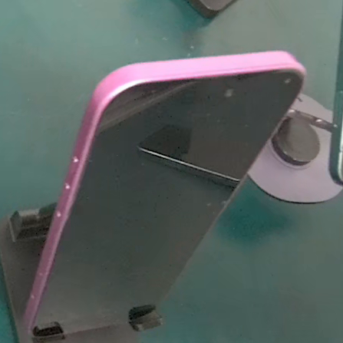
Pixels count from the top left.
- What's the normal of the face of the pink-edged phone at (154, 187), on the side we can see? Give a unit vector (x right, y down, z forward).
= (0.43, 0.73, -0.53)
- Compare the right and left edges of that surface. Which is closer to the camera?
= The left edge
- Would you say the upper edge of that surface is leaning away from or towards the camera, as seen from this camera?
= Towards the camera
